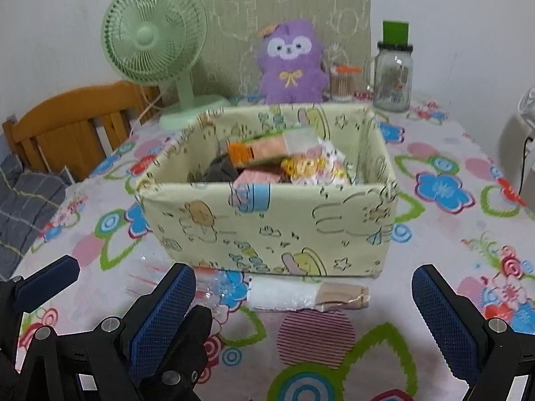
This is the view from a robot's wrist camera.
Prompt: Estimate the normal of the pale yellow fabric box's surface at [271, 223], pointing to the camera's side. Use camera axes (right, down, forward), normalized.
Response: [-0.16, 0.64, -0.75]

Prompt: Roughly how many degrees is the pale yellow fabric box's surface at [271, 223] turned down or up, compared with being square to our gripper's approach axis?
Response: 23 deg down

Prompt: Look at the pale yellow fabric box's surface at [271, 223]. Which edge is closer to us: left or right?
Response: right

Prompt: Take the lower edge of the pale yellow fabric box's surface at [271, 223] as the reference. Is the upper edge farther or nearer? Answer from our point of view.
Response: nearer

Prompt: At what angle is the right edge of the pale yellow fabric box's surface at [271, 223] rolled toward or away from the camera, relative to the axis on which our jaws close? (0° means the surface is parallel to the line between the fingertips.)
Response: 3 deg toward

